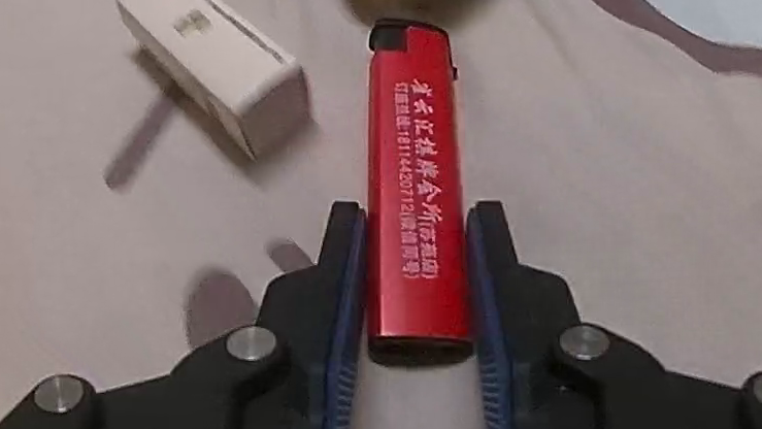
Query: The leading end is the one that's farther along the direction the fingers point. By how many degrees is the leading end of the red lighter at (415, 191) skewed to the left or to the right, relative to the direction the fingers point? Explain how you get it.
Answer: Ends: upper (409, 19); lower (420, 362)
Axis, lower to upper (right, down, forward): [0.00, -0.89, 0.46]
Fingers: [0.03, -0.48, 0.87]
Result: 1 degree left.
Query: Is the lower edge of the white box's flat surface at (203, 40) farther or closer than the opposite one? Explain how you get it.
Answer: Normal (right, down, forward): [-0.10, -0.40, -0.91]
Result: Closer.
